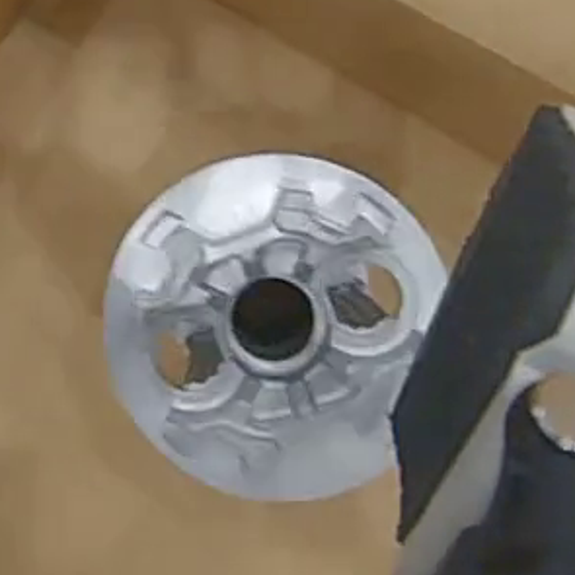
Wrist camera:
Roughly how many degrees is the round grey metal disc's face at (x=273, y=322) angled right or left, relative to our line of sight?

0 degrees

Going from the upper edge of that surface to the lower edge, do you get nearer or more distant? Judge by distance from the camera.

more distant

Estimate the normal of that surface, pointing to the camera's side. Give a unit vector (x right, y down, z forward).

[0.02, 0.27, -0.96]

